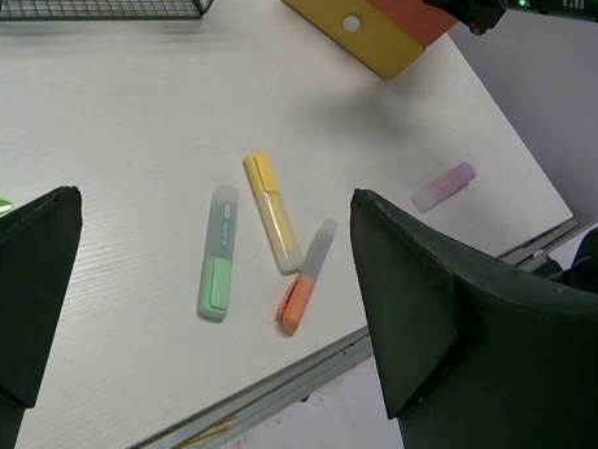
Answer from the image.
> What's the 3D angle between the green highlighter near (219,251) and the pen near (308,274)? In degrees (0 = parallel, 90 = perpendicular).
24 degrees.
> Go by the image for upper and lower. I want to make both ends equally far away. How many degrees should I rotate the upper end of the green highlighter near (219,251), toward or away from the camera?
Turn it 27 degrees toward the camera.
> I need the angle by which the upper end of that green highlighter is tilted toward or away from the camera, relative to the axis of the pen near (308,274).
9 degrees toward.
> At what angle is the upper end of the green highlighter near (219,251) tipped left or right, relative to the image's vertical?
7 degrees right.
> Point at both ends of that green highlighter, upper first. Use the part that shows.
(227,185) and (210,320)
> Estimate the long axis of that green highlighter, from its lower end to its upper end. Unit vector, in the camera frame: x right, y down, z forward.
(0.02, -0.87, 0.50)
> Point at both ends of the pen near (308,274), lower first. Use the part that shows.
(282,331) and (333,219)
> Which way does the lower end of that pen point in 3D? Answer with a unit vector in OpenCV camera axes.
(-0.34, 0.65, -0.68)
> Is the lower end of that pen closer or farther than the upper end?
Closer.
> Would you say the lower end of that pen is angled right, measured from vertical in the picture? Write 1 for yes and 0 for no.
0
